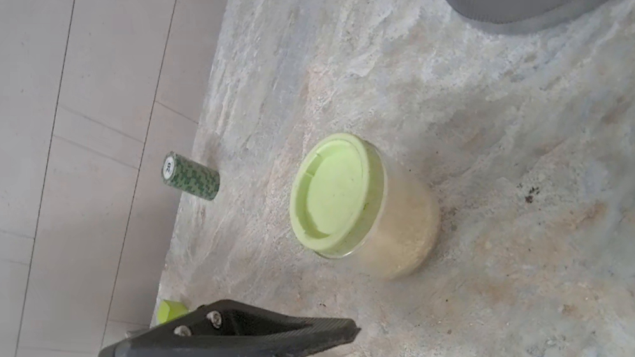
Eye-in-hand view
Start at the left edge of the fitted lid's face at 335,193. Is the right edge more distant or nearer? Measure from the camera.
Nearer.

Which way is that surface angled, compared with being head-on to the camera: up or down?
Up.

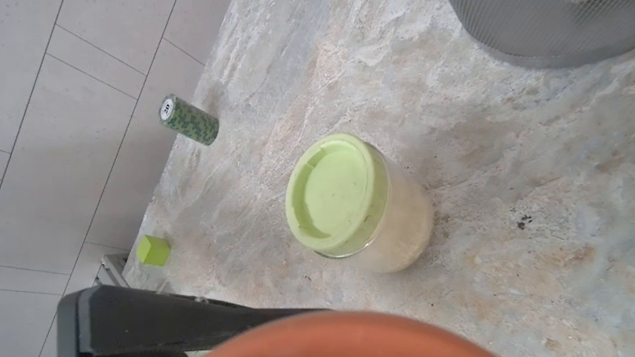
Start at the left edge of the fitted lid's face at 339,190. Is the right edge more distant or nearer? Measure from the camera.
Nearer.

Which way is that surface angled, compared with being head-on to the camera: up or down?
Up.

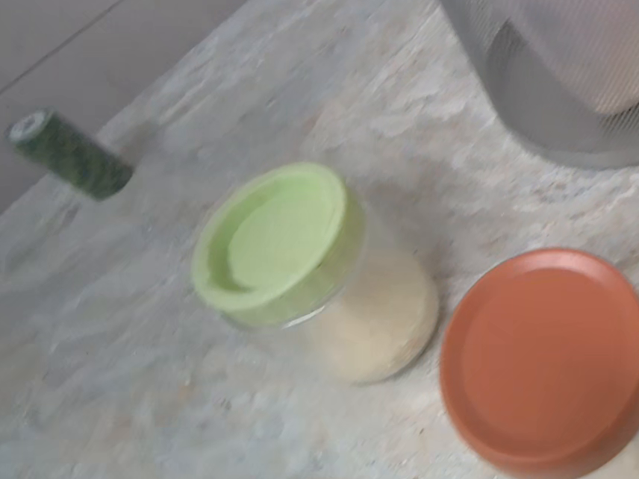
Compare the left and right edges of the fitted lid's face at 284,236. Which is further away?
The left edge.

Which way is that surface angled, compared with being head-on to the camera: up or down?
Up.

